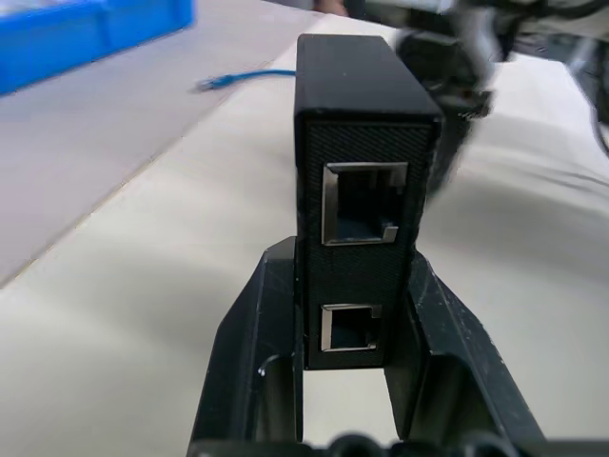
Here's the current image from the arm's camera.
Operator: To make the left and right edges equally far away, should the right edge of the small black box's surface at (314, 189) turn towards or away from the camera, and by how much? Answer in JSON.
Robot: {"turn": "towards", "degrees": 4}
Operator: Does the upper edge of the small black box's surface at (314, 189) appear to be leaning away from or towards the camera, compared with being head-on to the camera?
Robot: towards
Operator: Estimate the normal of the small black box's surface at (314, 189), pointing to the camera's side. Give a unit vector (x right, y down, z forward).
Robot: x=0.04, y=0.40, z=-0.92
